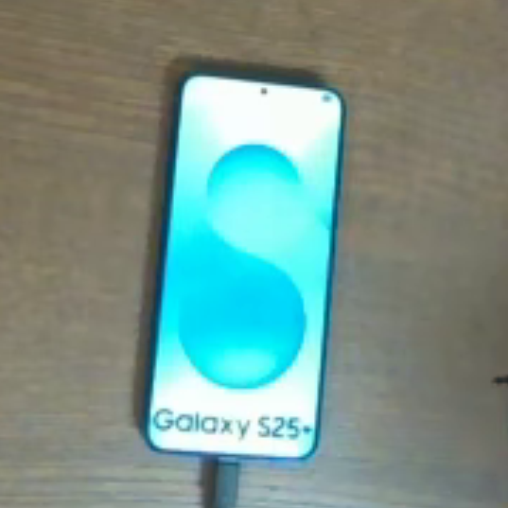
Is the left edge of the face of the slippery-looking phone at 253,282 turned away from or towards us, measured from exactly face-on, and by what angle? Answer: towards us by 19°
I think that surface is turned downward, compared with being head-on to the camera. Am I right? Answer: yes
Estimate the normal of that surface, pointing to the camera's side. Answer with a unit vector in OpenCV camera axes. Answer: (0.32, 0.12, -0.94)
